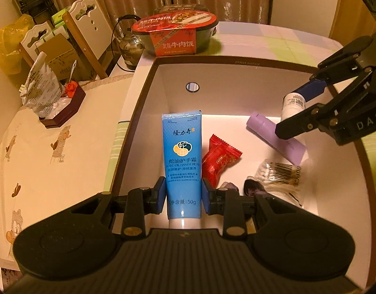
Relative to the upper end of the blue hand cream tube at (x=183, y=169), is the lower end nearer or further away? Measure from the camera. nearer
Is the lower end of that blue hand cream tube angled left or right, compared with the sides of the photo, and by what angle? left by 1°
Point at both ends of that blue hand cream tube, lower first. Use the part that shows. (x=182, y=228) and (x=184, y=110)
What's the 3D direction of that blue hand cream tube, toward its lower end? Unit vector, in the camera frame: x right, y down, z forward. [0.00, 0.94, -0.35]
